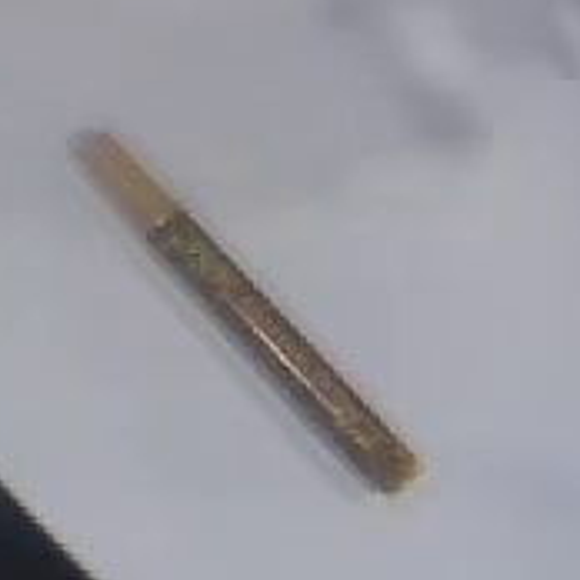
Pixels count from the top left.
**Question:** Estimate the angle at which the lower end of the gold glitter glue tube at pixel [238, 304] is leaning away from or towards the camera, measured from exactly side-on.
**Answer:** Away from the camera by 5 degrees.

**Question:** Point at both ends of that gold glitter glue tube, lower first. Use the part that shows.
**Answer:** [405, 485] and [85, 137]

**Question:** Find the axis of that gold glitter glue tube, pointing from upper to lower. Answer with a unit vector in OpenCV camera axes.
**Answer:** [0.65, 0.76, 0.09]

